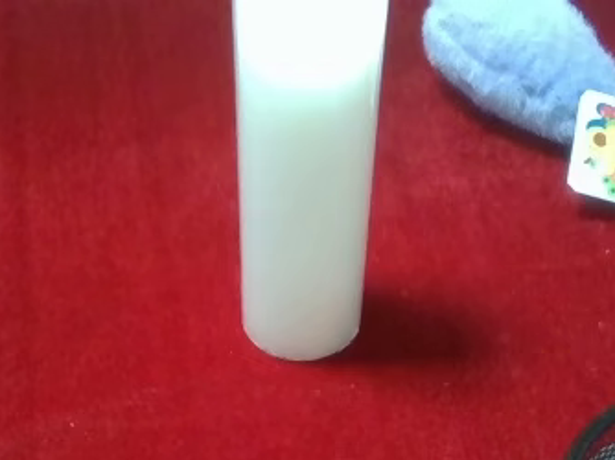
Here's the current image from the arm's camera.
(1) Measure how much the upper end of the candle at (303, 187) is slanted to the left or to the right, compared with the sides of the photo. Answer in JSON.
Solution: {"direction": "right", "degrees": 1}
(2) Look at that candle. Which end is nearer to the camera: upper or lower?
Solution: upper
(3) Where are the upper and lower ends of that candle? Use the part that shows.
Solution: (306, 0) and (301, 359)
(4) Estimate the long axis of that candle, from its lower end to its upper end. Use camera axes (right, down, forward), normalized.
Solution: [0.01, -0.71, -0.71]
